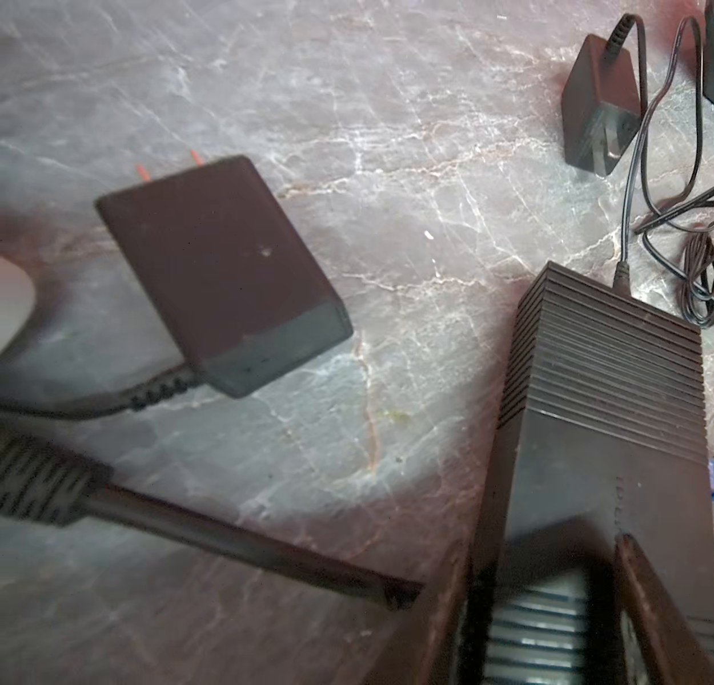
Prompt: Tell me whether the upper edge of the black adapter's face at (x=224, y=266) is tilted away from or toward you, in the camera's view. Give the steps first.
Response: Normal (right, down, forward): [-0.08, -0.37, -0.93]
Result: away from me

